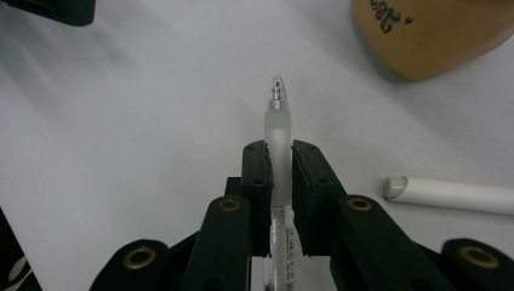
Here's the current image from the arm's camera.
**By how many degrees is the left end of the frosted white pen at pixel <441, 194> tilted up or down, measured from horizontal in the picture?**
5° up

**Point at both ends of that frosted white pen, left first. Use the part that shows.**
<384, 189> and <513, 200>

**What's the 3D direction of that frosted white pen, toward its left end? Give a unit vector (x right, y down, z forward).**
[-0.98, -0.07, 0.17]

